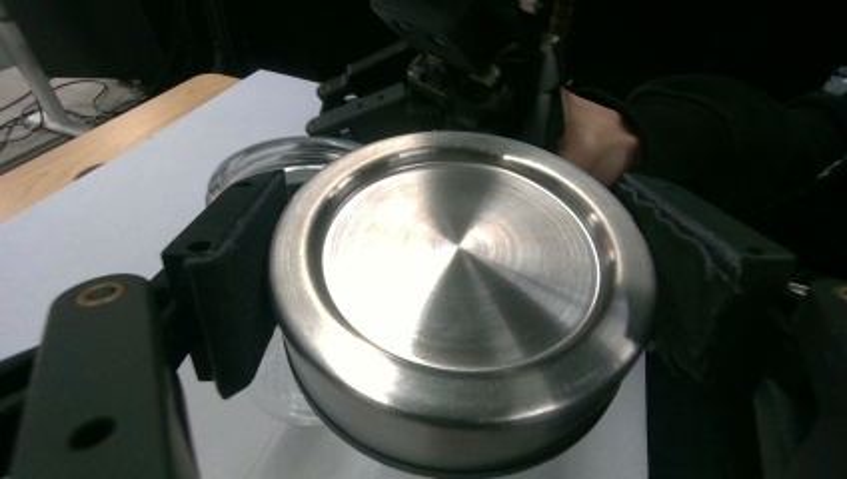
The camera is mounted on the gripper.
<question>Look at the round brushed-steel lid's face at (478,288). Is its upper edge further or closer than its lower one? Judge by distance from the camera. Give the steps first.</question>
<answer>Normal (right, down, forward): (-0.02, -0.66, -0.75)
Result: Further</answer>
